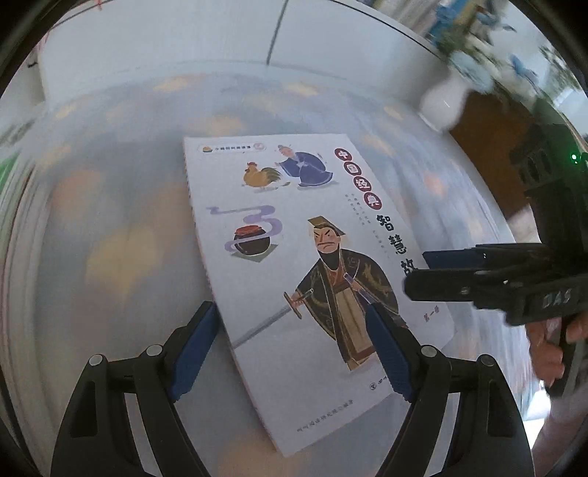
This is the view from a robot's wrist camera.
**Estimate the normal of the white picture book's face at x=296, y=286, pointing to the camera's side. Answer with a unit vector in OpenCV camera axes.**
x=0.28, y=-0.48, z=-0.83

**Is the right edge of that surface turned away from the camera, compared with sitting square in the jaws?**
Yes.

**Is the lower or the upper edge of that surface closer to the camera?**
Lower.

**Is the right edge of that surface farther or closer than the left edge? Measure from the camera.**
Farther.

